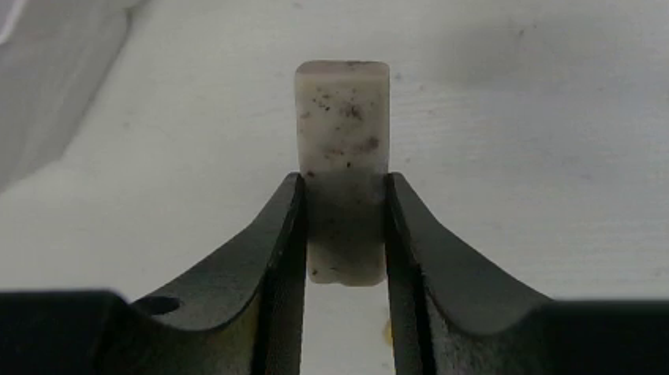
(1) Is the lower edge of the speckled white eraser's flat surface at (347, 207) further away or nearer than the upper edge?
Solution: Further away
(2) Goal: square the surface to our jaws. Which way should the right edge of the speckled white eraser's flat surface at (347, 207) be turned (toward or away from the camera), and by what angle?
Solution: Turn it away from the camera by 2 degrees
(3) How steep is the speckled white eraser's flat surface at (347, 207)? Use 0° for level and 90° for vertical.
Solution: 14 degrees
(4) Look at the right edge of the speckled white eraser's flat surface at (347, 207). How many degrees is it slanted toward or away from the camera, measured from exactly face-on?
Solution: Toward by 3 degrees
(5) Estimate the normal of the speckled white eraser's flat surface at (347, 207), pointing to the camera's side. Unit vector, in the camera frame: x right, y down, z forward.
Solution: x=-0.06, y=0.48, z=-0.88
